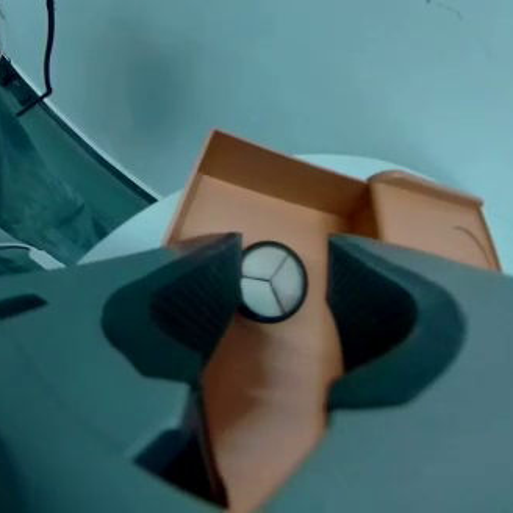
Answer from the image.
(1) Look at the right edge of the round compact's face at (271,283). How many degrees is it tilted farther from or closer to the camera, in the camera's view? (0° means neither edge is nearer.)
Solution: 20° farther.
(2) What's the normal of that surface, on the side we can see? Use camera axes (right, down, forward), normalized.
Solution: [0.28, -0.20, -0.94]
